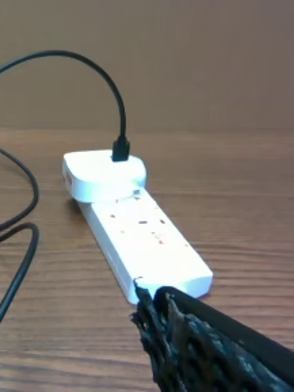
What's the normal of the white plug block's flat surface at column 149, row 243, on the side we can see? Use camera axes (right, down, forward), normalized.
x=0.13, y=-0.83, z=-0.55
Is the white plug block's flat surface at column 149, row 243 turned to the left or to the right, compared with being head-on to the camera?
To the right.
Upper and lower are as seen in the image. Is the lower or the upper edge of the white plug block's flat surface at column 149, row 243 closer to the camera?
The lower edge.
